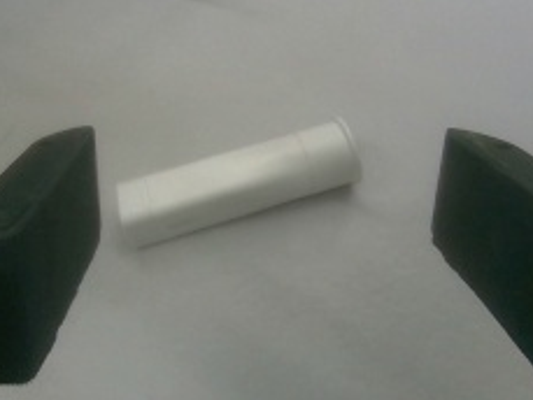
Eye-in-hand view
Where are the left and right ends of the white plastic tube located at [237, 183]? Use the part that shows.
[119, 218] and [356, 148]
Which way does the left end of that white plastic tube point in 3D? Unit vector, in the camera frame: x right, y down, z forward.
(-0.95, 0.29, -0.08)
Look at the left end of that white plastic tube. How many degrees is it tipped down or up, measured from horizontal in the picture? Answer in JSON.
{"direction": "down", "degrees": 16}
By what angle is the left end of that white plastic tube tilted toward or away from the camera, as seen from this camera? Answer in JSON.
{"direction": "toward", "degrees": 2}
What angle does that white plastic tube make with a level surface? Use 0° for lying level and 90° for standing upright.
2°
